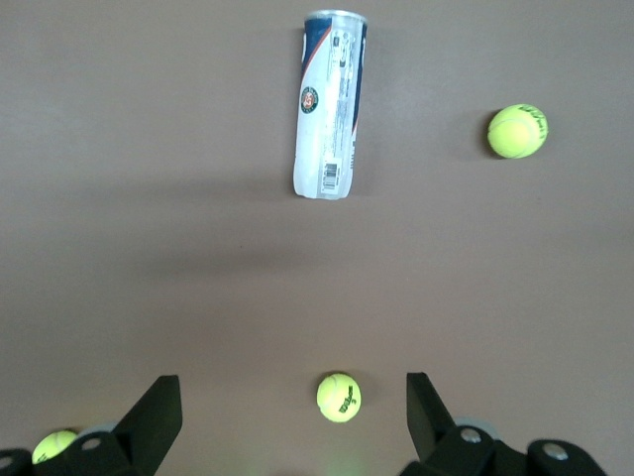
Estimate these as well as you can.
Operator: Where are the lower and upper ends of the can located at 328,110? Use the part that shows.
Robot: 321,198 and 336,10
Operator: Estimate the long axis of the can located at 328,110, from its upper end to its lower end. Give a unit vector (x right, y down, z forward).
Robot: (-0.08, 0.96, 0.28)
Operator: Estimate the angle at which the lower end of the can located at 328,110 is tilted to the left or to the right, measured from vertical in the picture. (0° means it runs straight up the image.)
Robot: left by 5 degrees
